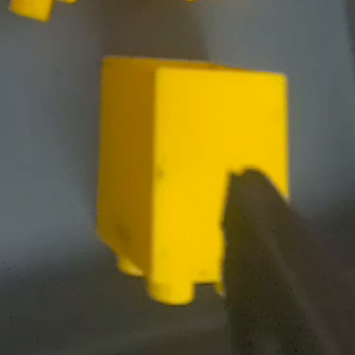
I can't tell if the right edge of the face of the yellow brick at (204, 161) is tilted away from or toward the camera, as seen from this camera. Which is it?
away
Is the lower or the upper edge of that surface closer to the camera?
upper
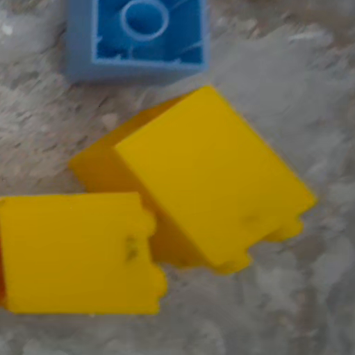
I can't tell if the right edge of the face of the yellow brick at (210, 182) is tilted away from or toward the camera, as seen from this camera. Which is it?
away
